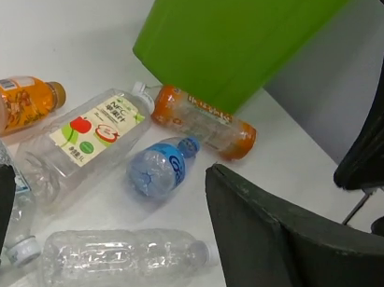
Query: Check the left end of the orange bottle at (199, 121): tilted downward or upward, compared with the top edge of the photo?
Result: upward
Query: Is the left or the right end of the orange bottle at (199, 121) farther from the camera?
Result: the right end
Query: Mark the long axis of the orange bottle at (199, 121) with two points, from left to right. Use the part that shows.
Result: (149, 95) and (251, 148)
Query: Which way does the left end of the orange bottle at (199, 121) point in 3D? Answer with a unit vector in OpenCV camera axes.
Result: [-0.85, -0.44, -0.28]
